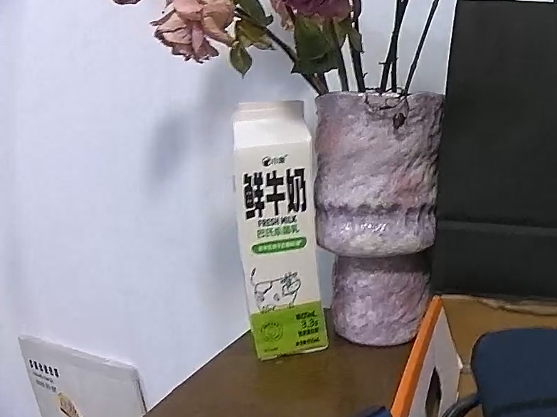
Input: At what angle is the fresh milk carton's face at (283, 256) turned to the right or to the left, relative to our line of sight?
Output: Right by 7 degrees
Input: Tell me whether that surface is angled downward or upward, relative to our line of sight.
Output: Down
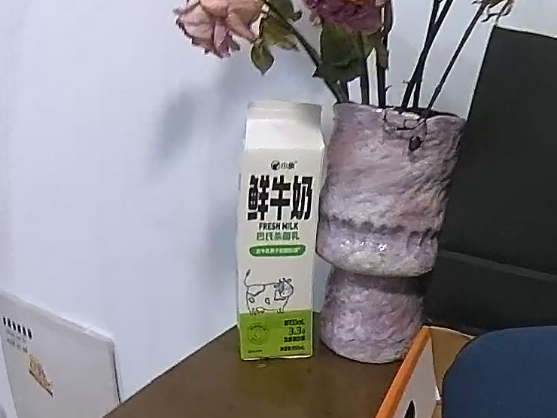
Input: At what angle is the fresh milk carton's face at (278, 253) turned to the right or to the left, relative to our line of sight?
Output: Right by 5 degrees
